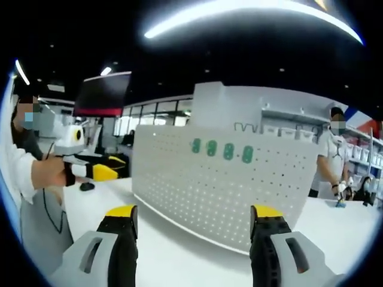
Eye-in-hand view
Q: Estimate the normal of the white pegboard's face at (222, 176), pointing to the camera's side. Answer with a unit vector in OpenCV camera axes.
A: x=-0.56, y=-0.05, z=-0.83
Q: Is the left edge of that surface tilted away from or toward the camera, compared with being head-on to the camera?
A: Away
